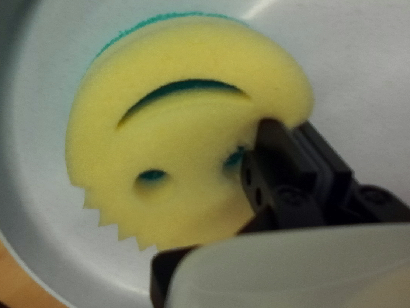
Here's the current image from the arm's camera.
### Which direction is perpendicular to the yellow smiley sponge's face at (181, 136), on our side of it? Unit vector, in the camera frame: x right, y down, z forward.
[0.19, 0.53, -0.82]

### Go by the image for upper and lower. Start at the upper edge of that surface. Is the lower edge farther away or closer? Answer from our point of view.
farther away

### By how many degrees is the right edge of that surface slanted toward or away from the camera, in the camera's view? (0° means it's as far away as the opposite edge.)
away from the camera by 9°

